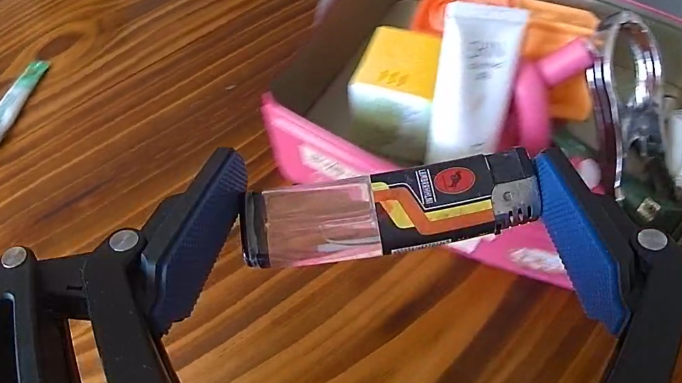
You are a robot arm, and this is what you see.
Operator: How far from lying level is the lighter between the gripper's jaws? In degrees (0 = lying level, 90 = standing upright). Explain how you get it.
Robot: Ends: left (240, 233); right (537, 182)
Axis, right to left (right, down, forward): [-0.99, 0.15, 0.07]
Up: [-0.04, -0.47, -0.88]
Result: 5 deg.
